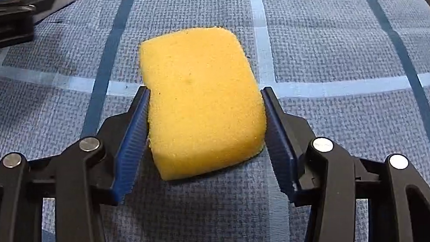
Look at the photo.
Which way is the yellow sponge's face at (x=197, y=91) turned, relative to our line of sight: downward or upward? Up
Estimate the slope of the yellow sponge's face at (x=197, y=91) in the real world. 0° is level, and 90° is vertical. 4°
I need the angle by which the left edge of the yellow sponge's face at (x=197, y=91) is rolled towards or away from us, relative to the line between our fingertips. Away by 7°
